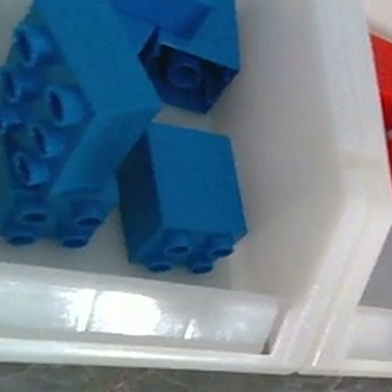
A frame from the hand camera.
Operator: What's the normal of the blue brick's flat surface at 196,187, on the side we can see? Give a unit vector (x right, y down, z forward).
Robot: (0.39, -0.46, -0.80)
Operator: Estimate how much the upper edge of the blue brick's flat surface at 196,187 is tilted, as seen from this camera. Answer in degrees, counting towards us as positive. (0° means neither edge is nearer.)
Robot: -31
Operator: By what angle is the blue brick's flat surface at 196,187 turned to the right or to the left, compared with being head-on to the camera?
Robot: right by 26°
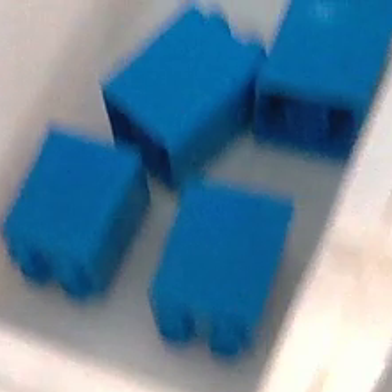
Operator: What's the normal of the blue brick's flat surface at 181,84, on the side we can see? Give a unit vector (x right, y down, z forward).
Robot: (-0.04, -0.44, -0.90)
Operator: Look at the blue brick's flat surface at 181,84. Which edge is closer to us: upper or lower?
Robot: lower
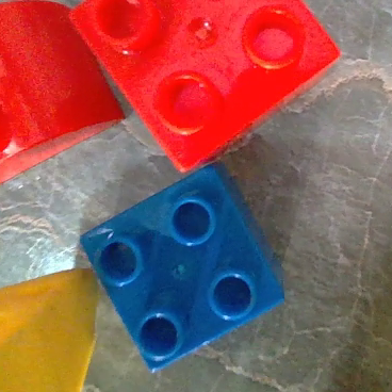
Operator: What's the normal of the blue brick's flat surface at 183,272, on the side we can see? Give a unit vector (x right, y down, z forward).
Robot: (-0.23, 0.02, -0.97)
